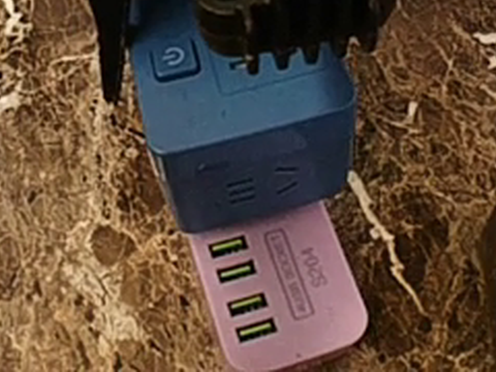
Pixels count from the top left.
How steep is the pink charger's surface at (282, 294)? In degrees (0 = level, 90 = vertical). 2°.
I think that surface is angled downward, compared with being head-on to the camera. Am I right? No.
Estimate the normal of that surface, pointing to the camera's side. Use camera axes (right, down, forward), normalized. [0.05, -0.32, -0.95]
